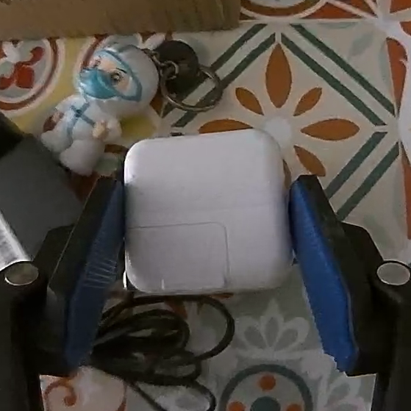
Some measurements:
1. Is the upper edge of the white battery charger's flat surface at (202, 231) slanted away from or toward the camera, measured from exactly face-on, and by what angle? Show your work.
Normal (right, down, forward): [-0.20, -0.10, -0.98]
Result: 2° away from the camera
